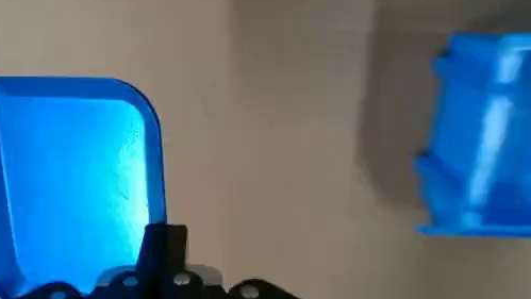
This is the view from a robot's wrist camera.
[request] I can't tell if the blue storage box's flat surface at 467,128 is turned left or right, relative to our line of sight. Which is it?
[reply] left
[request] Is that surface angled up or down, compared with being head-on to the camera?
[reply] up
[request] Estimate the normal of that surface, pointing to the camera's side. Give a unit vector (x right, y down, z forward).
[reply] (-1.00, -0.09, 0.00)
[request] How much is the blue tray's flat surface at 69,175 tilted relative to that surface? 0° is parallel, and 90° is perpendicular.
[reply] 89 degrees
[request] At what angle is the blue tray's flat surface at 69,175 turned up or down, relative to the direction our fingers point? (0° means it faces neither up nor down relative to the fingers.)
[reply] 6 degrees down
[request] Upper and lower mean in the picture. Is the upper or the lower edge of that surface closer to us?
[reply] upper
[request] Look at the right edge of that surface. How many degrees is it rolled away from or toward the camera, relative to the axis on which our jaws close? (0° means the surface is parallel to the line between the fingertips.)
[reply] 10 degrees toward
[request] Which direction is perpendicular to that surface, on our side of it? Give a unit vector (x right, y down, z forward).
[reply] (-0.01, 0.34, -0.94)
